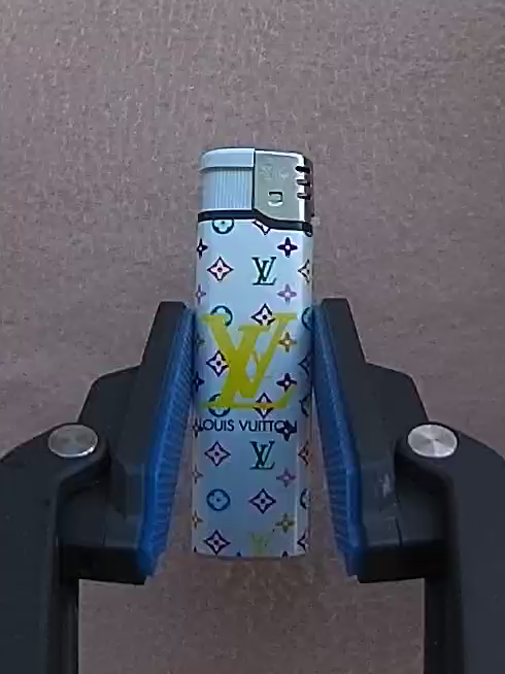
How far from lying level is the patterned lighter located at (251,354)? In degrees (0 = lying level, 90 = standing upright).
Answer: 6°
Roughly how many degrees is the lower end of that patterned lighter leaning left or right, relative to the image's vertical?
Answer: 0°
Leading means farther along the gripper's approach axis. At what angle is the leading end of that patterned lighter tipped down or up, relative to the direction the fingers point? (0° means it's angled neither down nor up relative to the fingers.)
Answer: 57° up
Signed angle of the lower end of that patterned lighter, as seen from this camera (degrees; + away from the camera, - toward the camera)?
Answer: -1
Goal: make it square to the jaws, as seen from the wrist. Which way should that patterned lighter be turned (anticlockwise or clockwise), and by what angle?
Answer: 0°
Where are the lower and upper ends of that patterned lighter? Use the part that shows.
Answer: (250,557) and (251,148)
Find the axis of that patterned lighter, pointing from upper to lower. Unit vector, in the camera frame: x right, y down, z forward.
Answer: [0.00, 1.00, -0.04]
